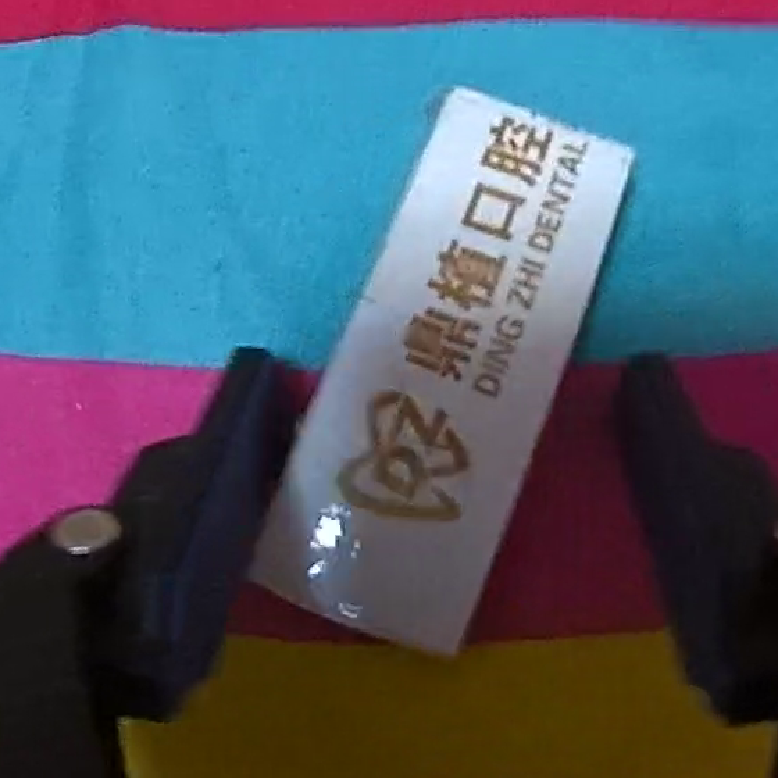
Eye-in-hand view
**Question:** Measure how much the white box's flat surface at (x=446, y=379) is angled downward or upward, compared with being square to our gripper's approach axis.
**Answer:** 42° upward

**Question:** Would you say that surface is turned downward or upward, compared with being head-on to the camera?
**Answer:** upward

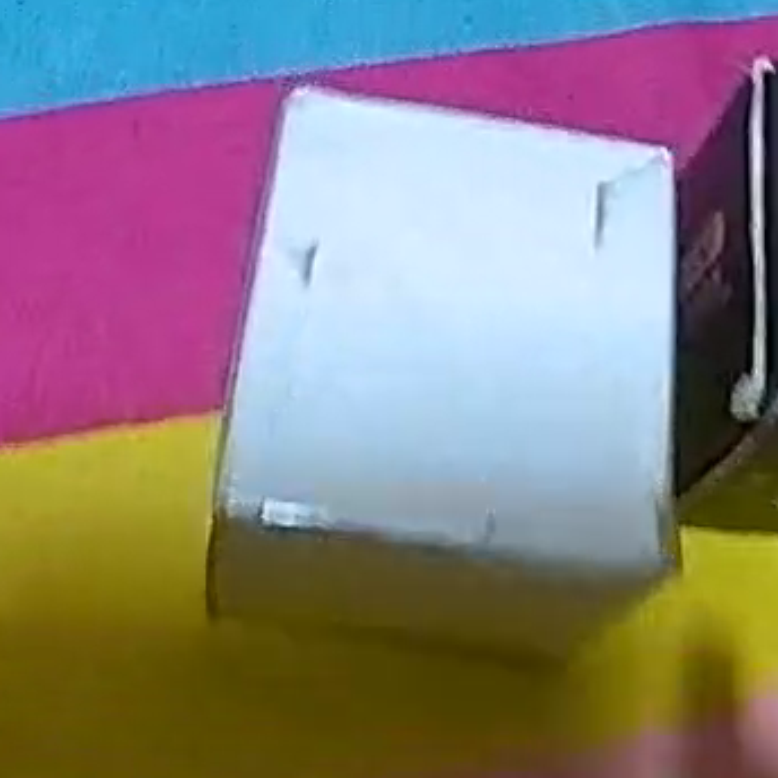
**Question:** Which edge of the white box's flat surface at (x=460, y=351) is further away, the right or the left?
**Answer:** the right edge

